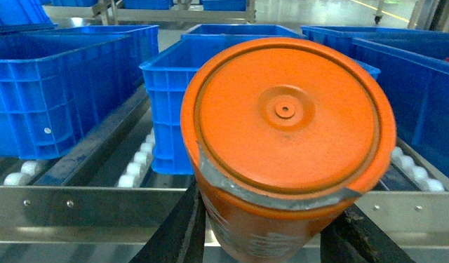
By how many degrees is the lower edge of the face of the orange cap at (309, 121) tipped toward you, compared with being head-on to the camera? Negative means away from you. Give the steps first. Normal (right, down, forward): x=0.03, y=-0.29, z=-0.96
Result: 20
